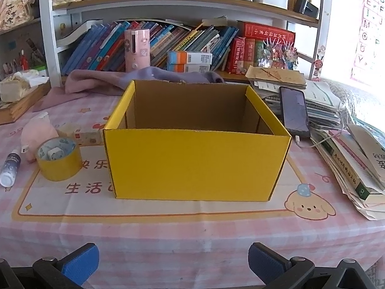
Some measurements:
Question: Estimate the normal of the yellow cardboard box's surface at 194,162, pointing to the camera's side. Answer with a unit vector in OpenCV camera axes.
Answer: [0.05, 0.52, -0.85]

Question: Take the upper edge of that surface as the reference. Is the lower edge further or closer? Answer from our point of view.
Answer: Further

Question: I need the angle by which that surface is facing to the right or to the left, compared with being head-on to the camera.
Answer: Right by 4°

